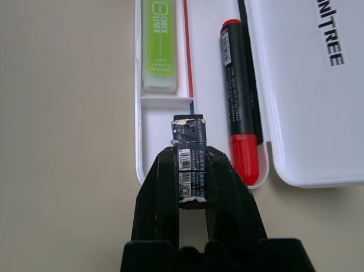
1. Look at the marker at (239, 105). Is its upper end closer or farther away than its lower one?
Farther away
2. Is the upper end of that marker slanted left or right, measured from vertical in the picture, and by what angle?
6° left
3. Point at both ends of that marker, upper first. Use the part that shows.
(230, 19) and (247, 185)
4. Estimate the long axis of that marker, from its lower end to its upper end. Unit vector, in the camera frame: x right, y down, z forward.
(-0.05, -0.98, 0.21)
